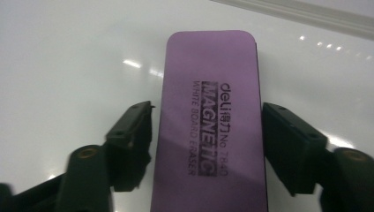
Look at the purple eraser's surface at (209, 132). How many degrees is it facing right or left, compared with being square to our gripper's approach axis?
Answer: left by 6°
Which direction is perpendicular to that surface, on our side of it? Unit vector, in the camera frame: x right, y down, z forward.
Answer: (-0.09, -0.24, -0.97)
